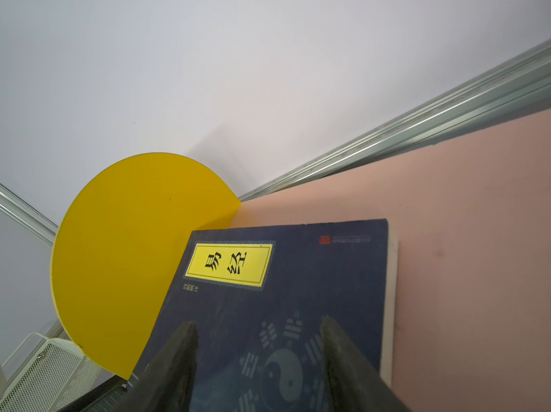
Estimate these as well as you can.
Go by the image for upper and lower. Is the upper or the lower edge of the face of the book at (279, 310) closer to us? the lower edge
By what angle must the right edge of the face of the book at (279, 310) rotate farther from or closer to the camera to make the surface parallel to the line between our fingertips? turn it 37° farther from the camera
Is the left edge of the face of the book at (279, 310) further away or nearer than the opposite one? further away
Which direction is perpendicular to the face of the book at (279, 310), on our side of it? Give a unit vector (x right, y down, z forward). (-0.55, -0.53, -0.64)
